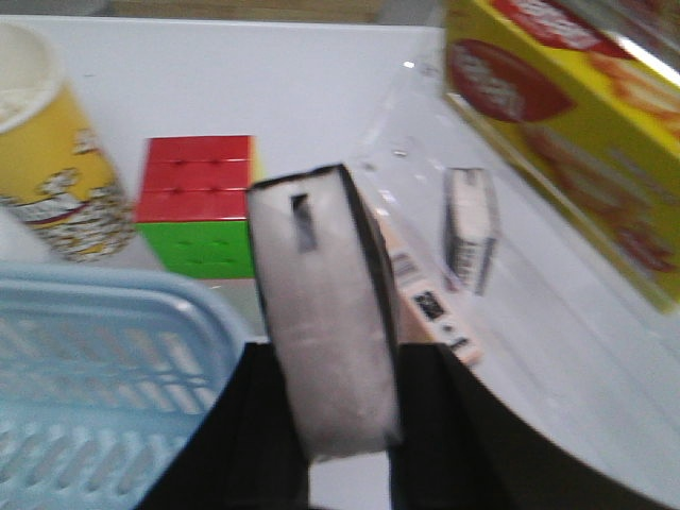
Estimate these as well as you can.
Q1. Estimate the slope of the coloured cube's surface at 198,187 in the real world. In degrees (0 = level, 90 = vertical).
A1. 1 degree

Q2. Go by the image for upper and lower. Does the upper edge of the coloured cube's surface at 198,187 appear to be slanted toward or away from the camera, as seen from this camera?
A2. away

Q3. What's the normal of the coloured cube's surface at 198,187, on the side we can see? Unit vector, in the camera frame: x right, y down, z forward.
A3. (0.01, -0.54, -0.84)

